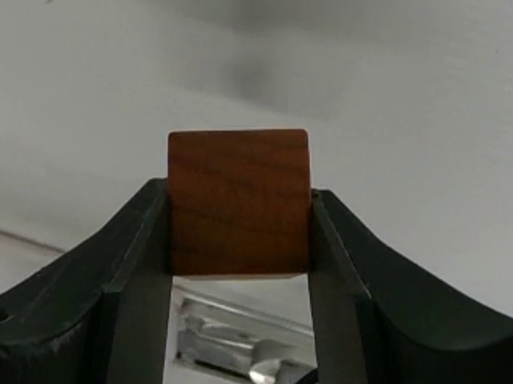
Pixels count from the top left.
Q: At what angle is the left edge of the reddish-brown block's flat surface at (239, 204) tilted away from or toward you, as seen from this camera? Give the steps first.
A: Normal (right, down, forward): [0.00, -0.01, -1.00]
Result: 2° away.
